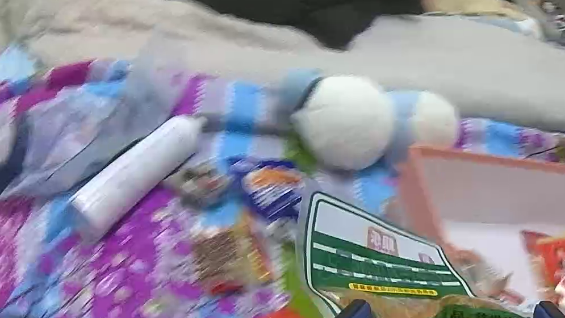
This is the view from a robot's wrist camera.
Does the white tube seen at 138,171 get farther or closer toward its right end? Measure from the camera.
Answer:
Farther
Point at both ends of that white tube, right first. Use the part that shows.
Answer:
204,117 and 77,229
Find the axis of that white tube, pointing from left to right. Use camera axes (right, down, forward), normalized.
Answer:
(0.49, -0.50, 0.71)
